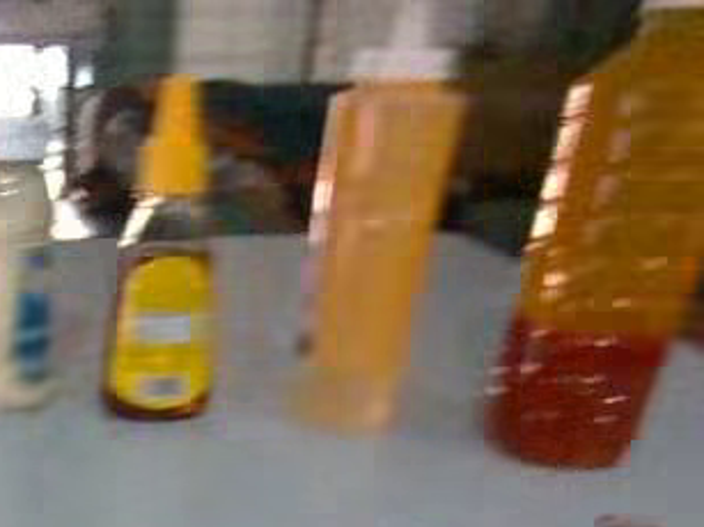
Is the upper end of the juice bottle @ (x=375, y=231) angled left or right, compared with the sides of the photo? right
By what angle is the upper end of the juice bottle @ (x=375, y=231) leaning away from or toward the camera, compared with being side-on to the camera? 3 degrees toward
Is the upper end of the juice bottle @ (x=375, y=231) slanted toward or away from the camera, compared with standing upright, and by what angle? 6 degrees away
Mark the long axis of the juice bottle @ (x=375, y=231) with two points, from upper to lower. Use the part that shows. (x=415, y=1) and (x=340, y=431)
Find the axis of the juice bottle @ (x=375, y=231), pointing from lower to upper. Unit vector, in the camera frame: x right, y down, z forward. [0.11, -0.99, -0.08]
